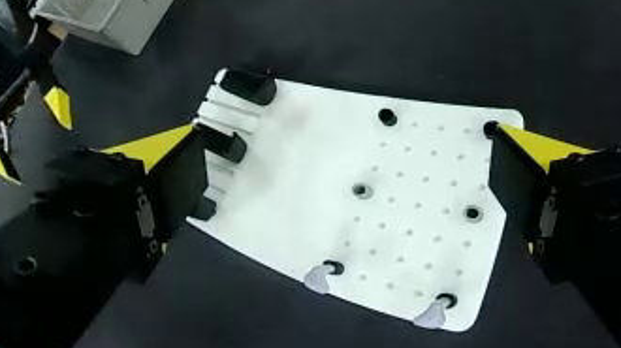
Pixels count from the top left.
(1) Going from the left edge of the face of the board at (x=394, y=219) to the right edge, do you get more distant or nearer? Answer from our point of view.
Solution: nearer
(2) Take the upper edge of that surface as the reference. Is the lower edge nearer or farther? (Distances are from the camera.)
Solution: nearer
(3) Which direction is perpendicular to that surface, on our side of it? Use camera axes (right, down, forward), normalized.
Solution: [-0.47, -0.29, -0.84]
